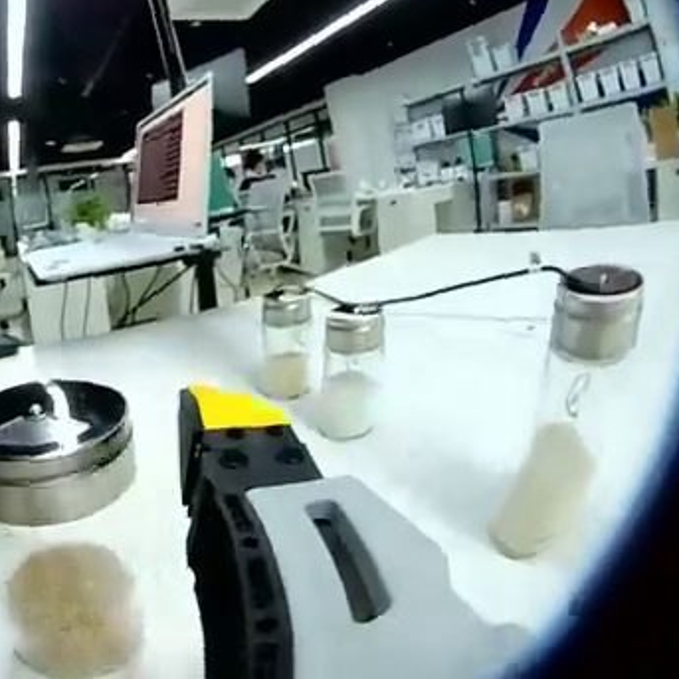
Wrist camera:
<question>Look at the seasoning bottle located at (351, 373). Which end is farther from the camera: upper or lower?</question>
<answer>lower</answer>
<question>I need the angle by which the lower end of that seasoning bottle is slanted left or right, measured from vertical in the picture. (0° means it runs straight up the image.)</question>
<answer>left by 6 degrees</answer>
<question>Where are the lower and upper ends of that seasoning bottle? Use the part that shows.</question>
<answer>(342, 440) and (355, 306)</answer>
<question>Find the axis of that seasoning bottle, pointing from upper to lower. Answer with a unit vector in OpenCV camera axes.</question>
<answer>(0.00, 0.94, 0.34)</answer>
